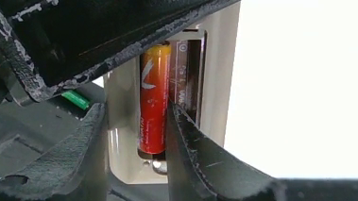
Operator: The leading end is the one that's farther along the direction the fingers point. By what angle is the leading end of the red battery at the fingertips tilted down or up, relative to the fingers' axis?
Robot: 61° up
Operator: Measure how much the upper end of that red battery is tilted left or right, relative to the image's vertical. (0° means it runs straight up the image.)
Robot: 2° right
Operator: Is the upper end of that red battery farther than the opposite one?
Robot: no
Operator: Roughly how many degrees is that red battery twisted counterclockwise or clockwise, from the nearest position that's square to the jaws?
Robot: 2° clockwise
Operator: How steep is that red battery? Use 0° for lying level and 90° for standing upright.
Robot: 4°
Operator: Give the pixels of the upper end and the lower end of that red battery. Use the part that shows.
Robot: <155, 43> and <151, 154>
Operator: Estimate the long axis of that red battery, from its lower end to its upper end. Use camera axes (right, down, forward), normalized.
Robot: [0.06, -0.90, -0.44]
